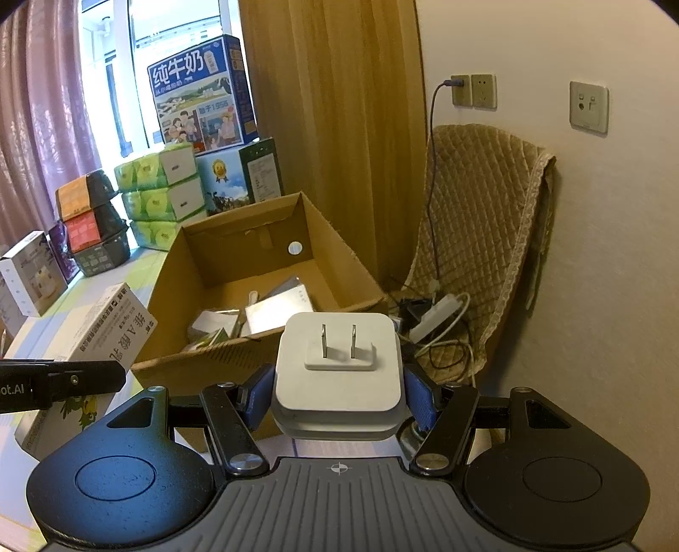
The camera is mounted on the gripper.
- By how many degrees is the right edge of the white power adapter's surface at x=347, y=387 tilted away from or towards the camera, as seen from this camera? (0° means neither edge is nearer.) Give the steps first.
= Normal (right, down, forward): (-0.04, -0.78, -0.63)
Result: 1 deg towards
